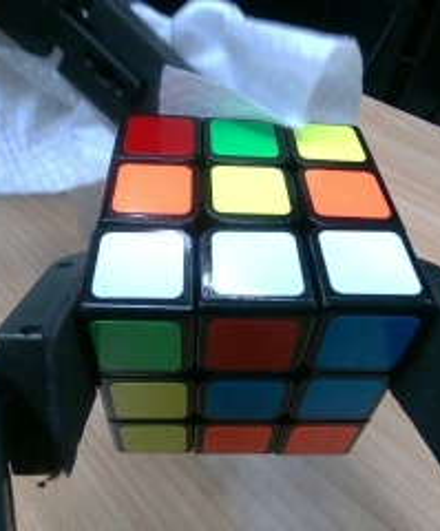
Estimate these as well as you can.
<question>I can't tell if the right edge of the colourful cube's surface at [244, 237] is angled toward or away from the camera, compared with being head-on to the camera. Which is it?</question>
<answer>Away from the camera</answer>
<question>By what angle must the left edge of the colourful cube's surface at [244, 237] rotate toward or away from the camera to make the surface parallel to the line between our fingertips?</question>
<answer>Turn it 2° away from the camera</answer>
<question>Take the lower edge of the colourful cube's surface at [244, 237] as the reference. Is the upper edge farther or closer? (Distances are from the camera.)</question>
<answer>Farther</answer>
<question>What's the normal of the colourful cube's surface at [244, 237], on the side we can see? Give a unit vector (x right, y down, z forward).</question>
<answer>x=0.09, y=-0.60, z=-0.79</answer>
